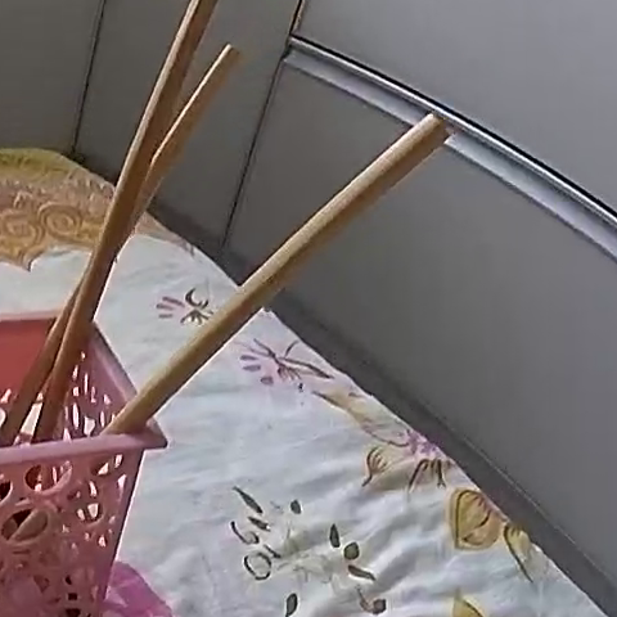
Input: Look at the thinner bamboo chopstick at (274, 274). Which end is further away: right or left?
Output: left
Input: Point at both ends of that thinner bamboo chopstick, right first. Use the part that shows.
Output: (442, 119) and (113, 439)
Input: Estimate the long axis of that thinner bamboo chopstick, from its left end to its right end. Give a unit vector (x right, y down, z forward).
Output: (0.71, -0.69, -0.13)
